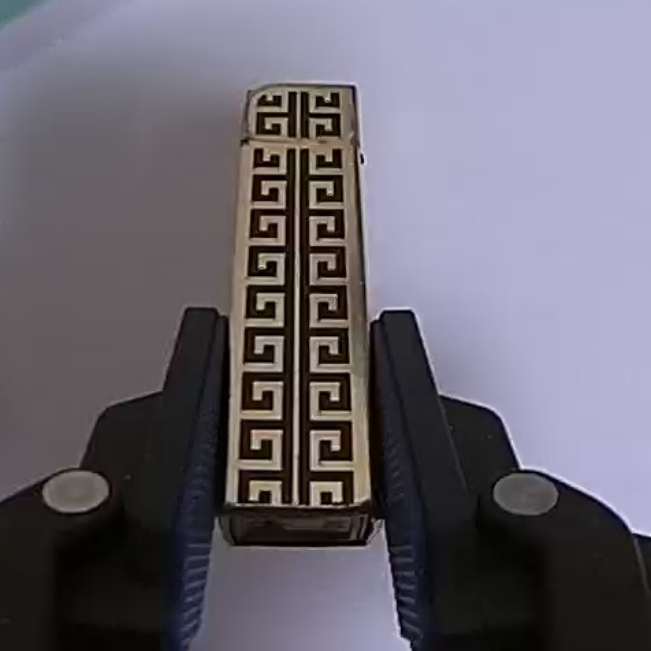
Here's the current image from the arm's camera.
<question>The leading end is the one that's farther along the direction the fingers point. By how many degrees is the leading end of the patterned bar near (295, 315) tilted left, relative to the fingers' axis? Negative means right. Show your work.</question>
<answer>Ends: upper (297, 82); lower (293, 547)
Axis, lower to upper (right, down, forward): (-0.02, -0.83, 0.55)
Fingers: (-0.04, -0.49, 0.87)
Result: -1</answer>
